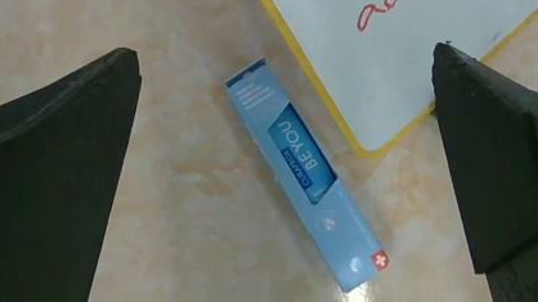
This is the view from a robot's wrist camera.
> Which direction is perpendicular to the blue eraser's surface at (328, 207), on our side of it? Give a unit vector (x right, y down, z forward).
[-0.10, -0.12, -0.99]
